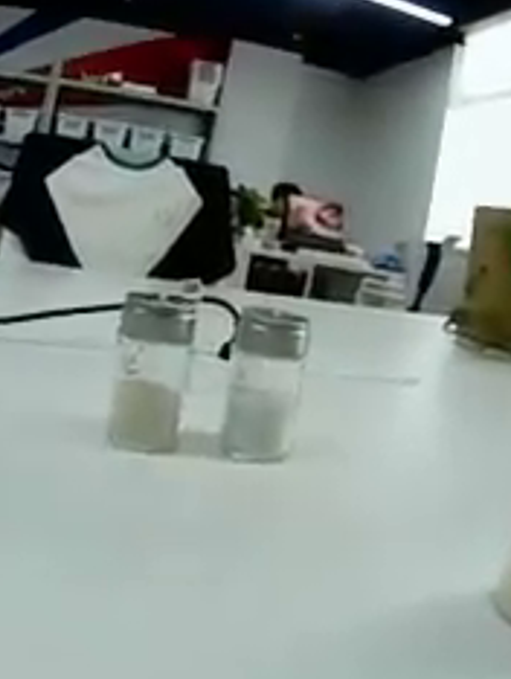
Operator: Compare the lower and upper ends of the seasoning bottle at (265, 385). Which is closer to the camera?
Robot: Upper.
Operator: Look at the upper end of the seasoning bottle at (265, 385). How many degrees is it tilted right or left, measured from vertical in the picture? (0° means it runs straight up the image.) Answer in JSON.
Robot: {"direction": "right", "degrees": 8}
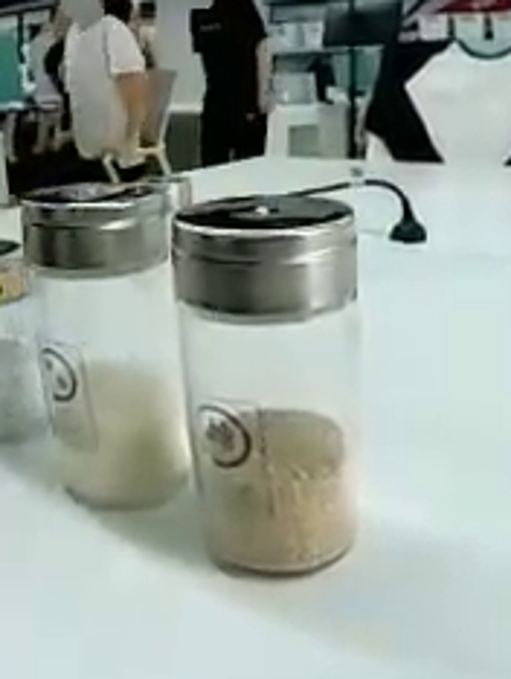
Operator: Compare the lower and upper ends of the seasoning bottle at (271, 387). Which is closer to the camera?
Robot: Upper.
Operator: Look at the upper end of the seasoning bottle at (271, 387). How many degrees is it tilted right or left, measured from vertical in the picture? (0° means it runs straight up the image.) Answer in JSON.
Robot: {"direction": "left", "degrees": 4}
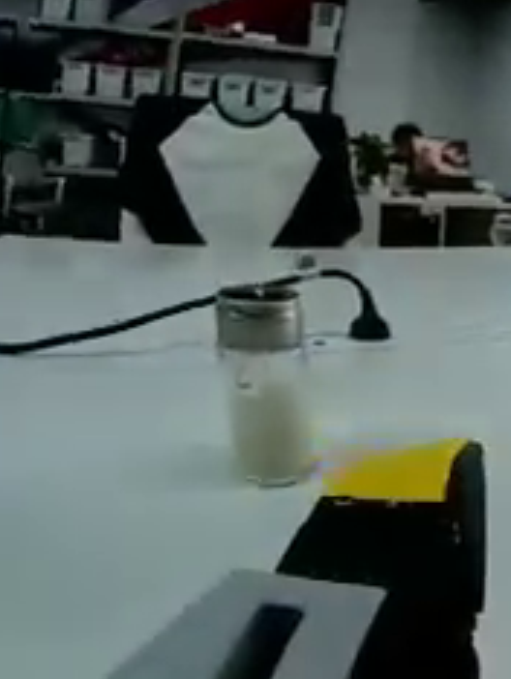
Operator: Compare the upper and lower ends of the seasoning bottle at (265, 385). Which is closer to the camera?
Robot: Upper.
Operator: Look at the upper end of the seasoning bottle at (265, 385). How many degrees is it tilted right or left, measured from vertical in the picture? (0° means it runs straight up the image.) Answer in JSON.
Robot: {"direction": "left", "degrees": 6}
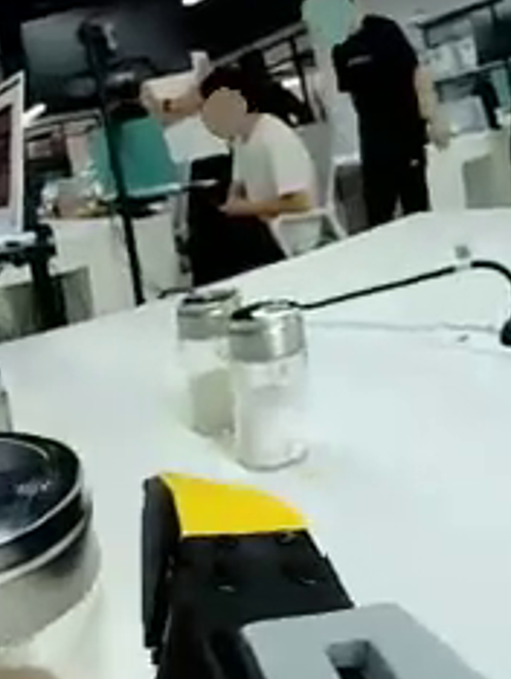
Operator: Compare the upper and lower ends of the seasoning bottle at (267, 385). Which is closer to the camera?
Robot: Upper.
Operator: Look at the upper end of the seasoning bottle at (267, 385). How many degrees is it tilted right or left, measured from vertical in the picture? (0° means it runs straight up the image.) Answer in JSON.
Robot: {"direction": "left", "degrees": 1}
